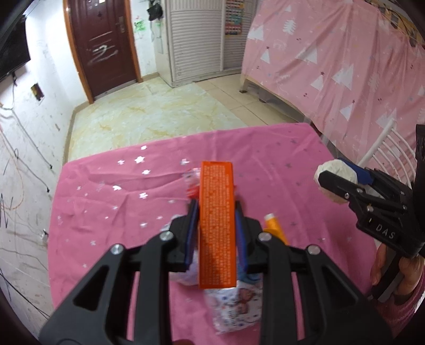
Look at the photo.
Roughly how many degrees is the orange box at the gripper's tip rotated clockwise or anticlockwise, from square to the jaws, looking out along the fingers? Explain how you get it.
Ends: upper 218,161; lower 216,289
Axis, lower to upper (right, down, forward): x=0.03, y=-0.91, z=0.41
Fingers: x=0.00, y=-0.29, z=0.96
Result: 2° clockwise.
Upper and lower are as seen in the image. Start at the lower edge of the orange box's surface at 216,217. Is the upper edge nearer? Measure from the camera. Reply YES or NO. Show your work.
Normal (right, down, forward): x=0.02, y=-0.42, z=-0.91
Result: NO
